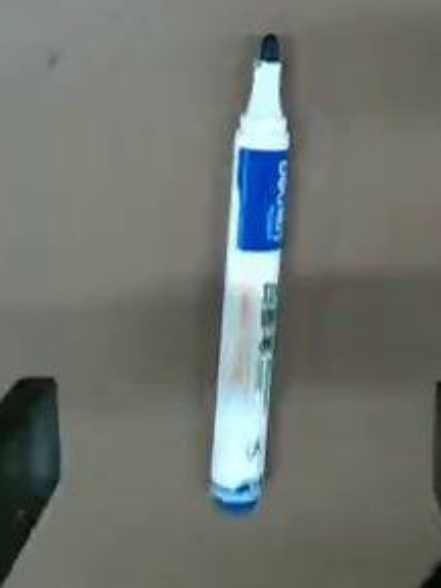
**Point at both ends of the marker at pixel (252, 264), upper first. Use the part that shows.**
(268, 35) and (235, 513)

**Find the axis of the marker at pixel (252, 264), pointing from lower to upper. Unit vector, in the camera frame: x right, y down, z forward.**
[0.06, -0.95, -0.31]

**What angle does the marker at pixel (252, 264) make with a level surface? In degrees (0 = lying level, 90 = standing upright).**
2°

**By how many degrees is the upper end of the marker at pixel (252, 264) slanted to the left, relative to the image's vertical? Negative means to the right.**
-4

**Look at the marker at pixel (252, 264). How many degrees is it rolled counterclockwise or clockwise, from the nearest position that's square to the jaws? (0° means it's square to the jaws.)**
5° CW

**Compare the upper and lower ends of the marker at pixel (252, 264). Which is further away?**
lower

